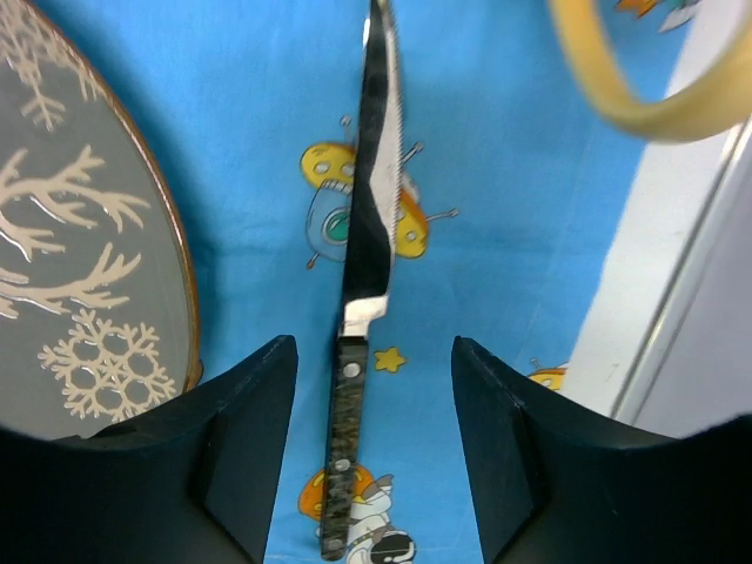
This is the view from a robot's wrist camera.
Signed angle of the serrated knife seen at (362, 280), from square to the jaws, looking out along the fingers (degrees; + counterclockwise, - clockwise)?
-8

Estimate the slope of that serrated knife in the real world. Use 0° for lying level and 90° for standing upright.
1°

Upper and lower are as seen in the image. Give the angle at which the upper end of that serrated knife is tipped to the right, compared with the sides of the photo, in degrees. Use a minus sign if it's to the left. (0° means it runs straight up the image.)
7

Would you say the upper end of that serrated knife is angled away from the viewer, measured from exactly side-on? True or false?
False

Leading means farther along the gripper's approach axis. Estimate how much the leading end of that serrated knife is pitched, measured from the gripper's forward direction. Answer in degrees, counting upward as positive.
63

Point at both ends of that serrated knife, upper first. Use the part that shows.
(394, 1) and (330, 561)

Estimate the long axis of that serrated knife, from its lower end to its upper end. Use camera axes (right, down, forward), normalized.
[0.12, -0.92, -0.38]

